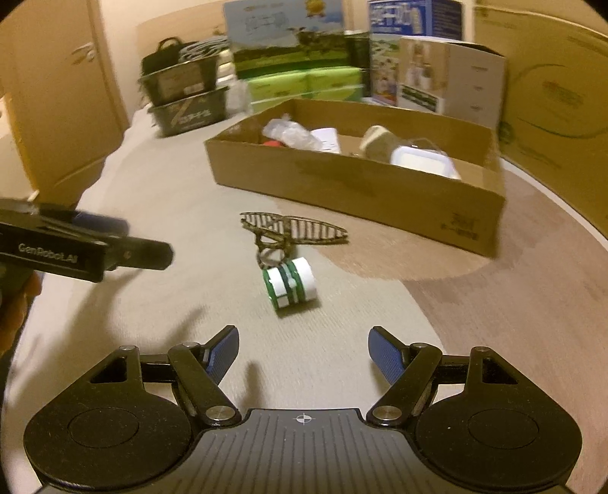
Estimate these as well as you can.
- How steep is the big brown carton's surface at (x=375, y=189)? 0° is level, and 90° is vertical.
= 89 deg.
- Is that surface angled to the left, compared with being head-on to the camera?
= Yes.
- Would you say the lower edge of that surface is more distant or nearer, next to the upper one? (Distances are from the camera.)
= More distant.
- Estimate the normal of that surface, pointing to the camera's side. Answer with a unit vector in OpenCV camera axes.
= (-0.49, 0.63, -0.61)
